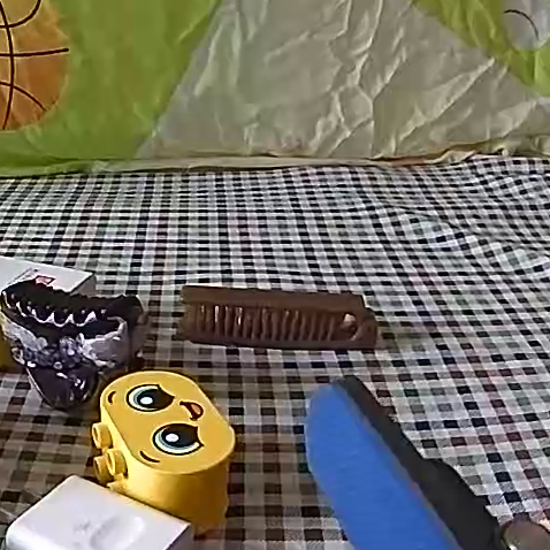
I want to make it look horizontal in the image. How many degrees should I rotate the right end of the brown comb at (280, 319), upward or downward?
turn it 2 degrees up

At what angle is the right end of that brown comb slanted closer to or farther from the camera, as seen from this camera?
5 degrees farther

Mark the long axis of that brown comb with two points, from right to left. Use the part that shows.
(379, 322) and (180, 314)

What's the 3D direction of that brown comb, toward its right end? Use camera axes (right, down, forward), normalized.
(1.00, 0.05, 0.07)

